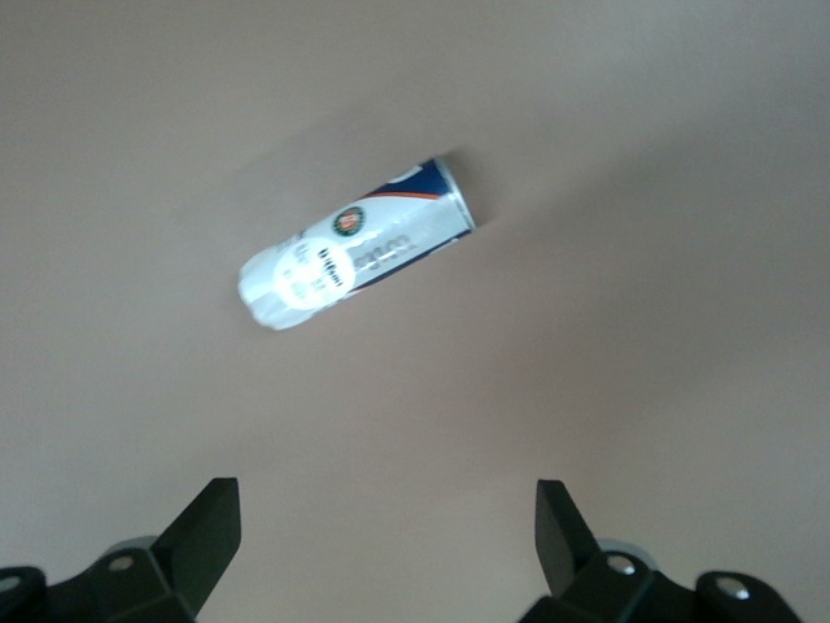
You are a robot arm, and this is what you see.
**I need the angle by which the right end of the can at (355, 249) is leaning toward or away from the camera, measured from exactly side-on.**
toward the camera by 12°

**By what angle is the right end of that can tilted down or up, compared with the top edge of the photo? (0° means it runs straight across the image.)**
up by 28°

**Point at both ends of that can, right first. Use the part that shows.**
(460, 192) and (247, 307)

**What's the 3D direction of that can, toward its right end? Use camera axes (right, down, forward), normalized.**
[0.88, -0.45, -0.15]

